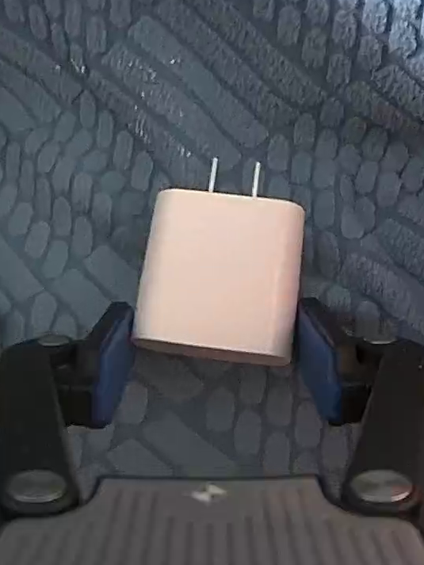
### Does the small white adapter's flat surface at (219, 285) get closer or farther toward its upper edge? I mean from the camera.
farther

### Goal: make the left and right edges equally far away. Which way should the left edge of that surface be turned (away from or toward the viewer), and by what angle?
turn it toward the viewer by 2 degrees

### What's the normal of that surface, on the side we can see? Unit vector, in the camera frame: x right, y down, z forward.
(-0.05, -0.33, -0.94)

